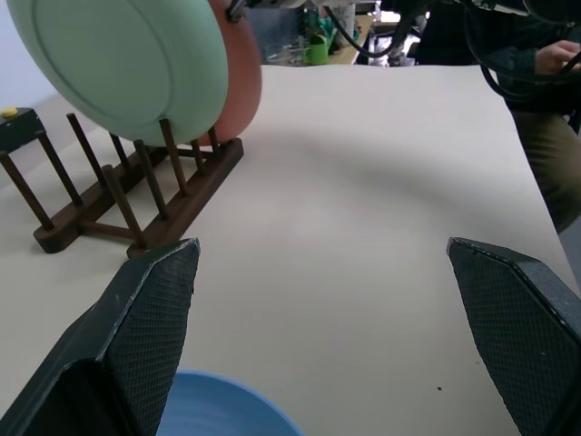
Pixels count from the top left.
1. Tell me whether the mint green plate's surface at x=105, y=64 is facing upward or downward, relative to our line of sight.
downward
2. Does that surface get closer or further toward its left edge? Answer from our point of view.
further
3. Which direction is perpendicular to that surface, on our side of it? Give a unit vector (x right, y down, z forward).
x=-0.30, y=0.65, z=-0.69
